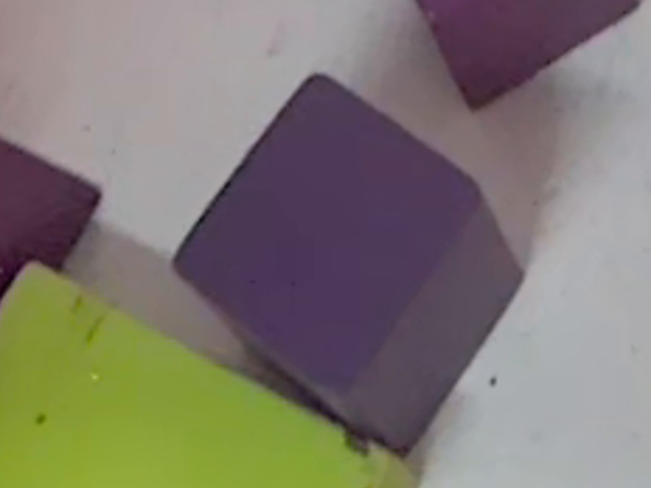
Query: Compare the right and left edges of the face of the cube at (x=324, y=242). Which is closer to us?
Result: Right
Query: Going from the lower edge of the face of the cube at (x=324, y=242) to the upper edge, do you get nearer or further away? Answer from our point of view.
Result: Further away
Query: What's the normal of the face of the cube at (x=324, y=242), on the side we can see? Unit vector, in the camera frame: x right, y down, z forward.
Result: x=-0.25, y=-0.31, z=-0.92
